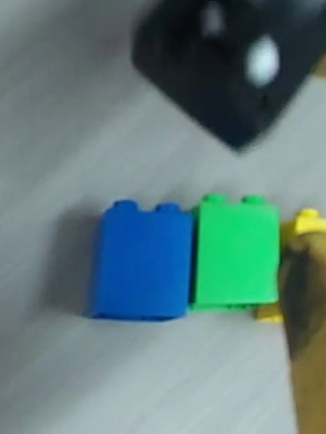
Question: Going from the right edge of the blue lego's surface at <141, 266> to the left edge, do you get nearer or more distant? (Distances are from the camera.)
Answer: nearer

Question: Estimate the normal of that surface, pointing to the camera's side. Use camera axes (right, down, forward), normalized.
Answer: x=0.21, y=-0.22, z=-0.95

